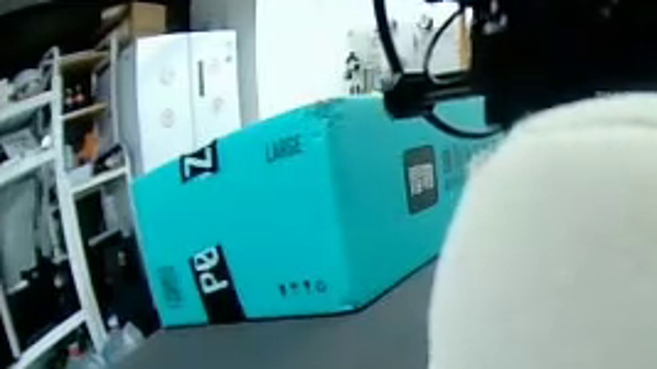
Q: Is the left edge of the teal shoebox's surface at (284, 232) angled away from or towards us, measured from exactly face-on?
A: Away from us
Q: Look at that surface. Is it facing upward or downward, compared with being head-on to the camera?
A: Downward
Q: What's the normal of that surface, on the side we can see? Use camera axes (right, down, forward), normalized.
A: [-0.59, 0.19, -0.79]
